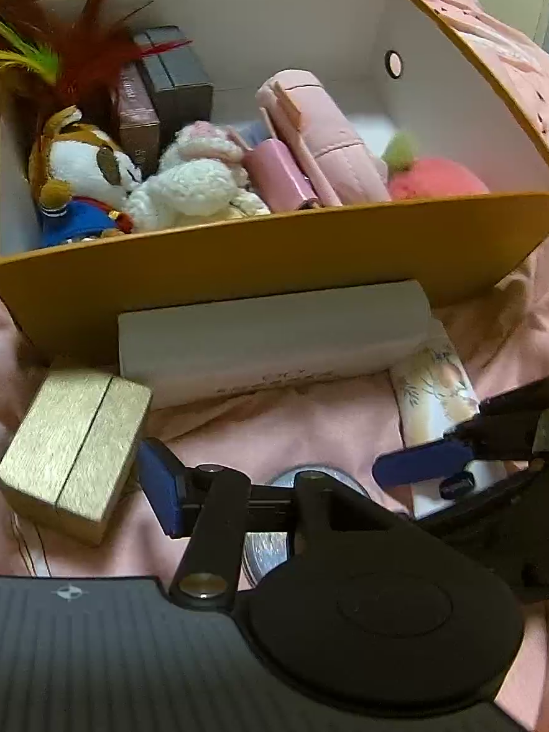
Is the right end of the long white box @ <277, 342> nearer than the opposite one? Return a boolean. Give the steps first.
Ends: right <430, 314>; left <120, 367>
Axis, left to right (right, down, forward): [0.92, -0.16, 0.35]
Result: false
